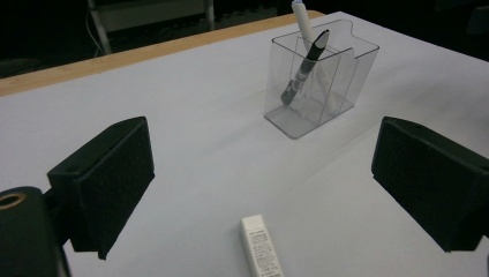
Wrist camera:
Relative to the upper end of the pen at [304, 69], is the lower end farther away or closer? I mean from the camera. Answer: Farther away.
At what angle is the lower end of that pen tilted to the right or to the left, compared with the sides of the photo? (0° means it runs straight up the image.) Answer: 31 degrees left.
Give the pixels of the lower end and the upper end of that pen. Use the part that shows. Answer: [283, 104] and [328, 30]
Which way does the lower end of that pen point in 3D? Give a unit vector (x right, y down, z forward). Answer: [-0.23, 0.49, 0.84]
